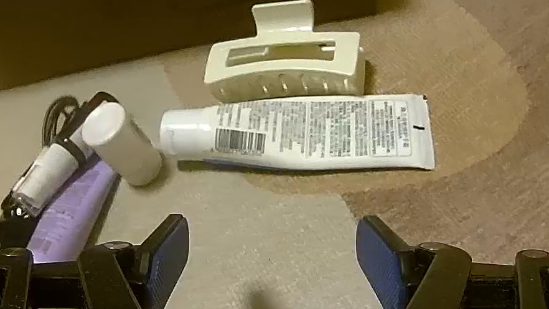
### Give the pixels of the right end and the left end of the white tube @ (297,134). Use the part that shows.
(435,132) and (159,134)

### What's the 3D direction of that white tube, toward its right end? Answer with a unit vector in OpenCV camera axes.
x=1.00, y=0.00, z=-0.09

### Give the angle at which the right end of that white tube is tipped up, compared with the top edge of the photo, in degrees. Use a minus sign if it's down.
0

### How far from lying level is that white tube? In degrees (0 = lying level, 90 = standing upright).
11 deg

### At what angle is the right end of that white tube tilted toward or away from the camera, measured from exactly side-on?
toward the camera by 2 deg

